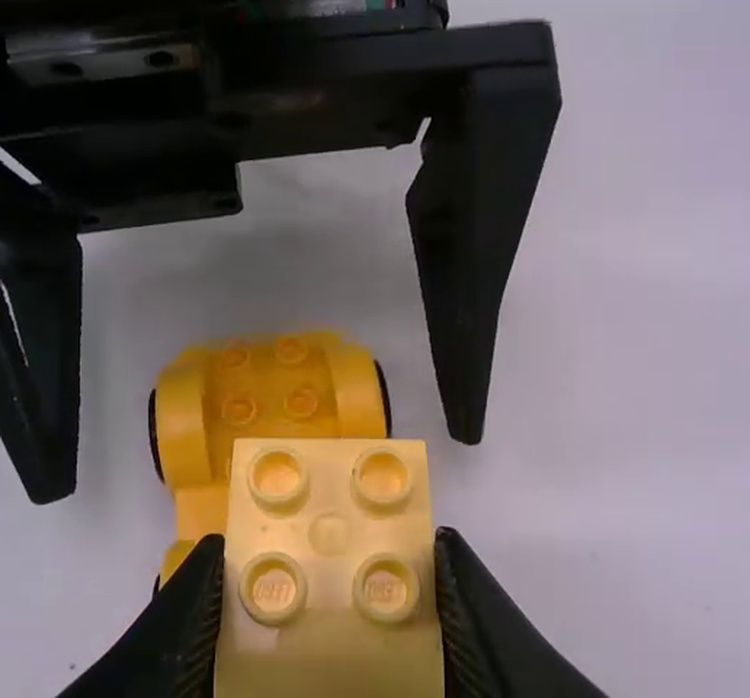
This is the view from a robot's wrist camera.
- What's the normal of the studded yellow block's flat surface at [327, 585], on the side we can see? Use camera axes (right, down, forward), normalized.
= [0.13, -0.44, -0.89]
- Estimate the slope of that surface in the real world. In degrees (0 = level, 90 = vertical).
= 5 deg
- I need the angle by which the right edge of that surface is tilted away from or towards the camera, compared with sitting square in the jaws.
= 4 deg away
